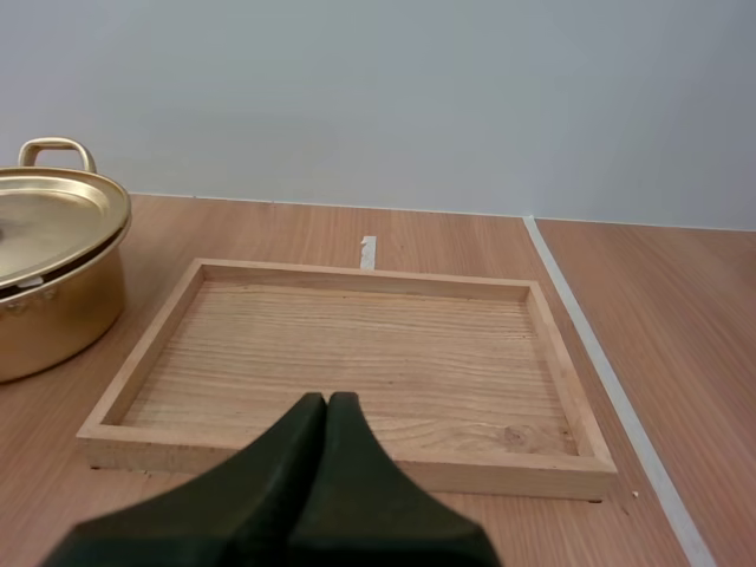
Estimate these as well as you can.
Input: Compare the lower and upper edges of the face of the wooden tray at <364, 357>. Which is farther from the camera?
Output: the upper edge
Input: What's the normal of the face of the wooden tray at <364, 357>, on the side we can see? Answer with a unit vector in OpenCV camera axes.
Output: x=0.05, y=-0.81, z=-0.59
